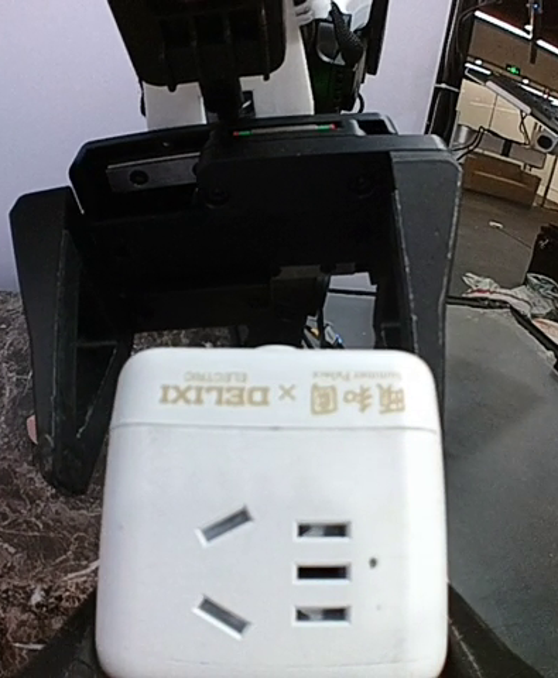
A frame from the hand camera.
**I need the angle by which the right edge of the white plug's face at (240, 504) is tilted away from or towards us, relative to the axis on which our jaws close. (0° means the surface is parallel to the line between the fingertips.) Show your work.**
Normal (right, down, forward): x=0.00, y=-0.41, z=-0.91
Line between the fingertips: x=1.00, y=-0.02, z=0.02
Result: 0 deg

